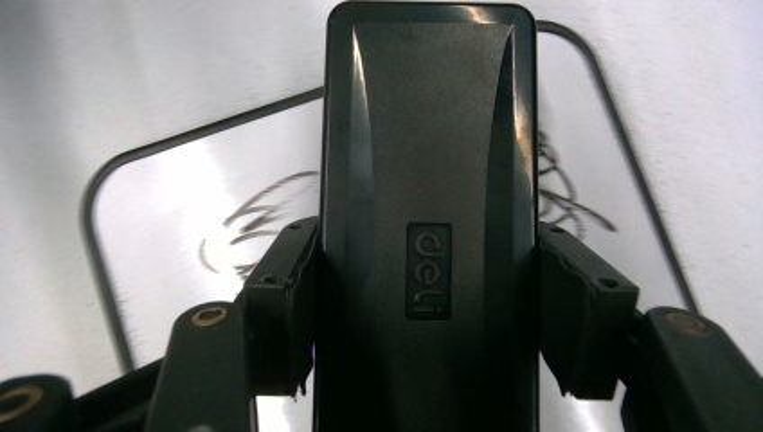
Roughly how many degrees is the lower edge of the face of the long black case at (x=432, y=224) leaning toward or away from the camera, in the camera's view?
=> 2 degrees toward
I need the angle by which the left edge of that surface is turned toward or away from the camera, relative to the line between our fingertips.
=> 1 degree away
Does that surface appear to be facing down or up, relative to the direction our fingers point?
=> up
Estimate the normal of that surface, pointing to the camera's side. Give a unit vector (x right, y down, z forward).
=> (-0.01, -0.05, -1.00)
